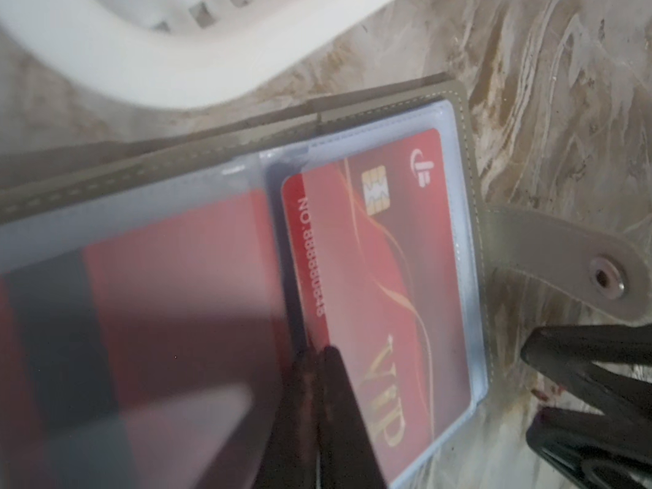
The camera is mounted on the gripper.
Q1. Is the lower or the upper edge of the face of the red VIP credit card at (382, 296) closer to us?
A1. upper

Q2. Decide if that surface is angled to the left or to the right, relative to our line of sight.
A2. right

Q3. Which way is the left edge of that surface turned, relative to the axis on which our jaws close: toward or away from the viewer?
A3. toward

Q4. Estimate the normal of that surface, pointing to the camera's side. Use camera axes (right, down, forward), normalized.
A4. [0.57, 0.21, -0.79]

